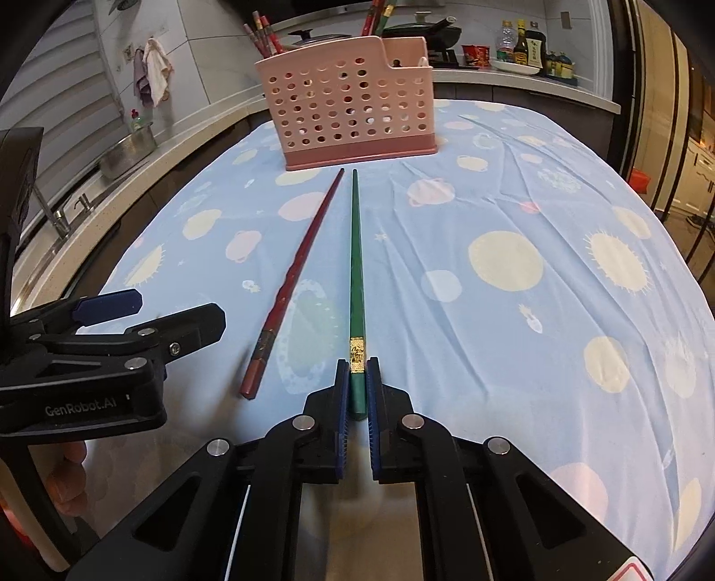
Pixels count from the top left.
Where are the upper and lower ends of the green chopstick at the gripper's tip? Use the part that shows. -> x=355, y=170 and x=359, y=419
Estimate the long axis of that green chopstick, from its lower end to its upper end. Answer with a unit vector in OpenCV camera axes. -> (-0.01, -0.74, 0.67)
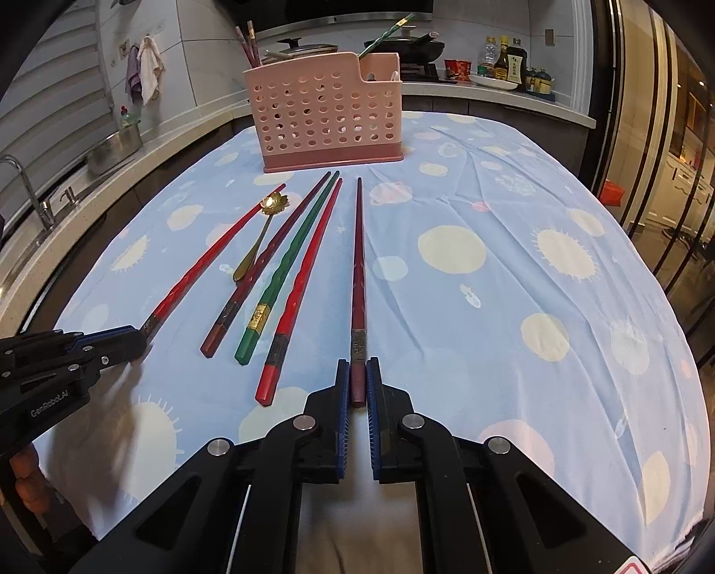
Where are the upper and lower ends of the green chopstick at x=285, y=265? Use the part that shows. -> x=338, y=171 and x=239, y=363
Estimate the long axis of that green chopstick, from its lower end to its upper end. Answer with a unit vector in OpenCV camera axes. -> (0.17, -0.71, 0.68)
